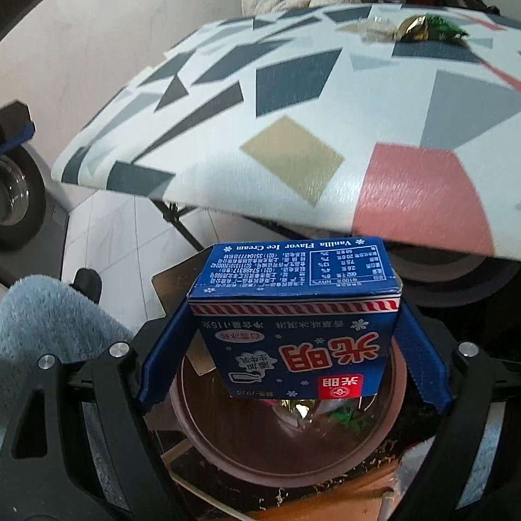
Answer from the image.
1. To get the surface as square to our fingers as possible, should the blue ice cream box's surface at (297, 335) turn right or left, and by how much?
Turn it right by 2°.
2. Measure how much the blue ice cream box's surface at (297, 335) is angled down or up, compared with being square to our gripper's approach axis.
Down by 8°.
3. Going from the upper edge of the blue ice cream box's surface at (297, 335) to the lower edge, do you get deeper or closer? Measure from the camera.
Deeper.
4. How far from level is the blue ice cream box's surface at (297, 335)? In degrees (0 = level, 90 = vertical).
59°.
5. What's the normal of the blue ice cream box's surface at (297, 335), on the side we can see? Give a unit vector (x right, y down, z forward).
(-0.14, 0.51, -0.85)
